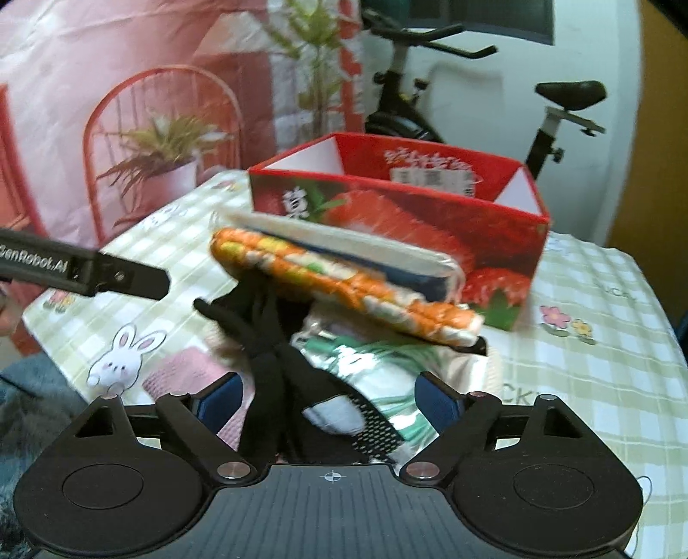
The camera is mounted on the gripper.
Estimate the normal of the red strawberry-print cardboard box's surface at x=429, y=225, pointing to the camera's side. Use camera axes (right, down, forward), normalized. [-0.40, 0.54, -0.74]
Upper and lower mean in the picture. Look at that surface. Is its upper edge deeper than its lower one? no
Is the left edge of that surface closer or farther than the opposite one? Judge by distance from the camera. farther
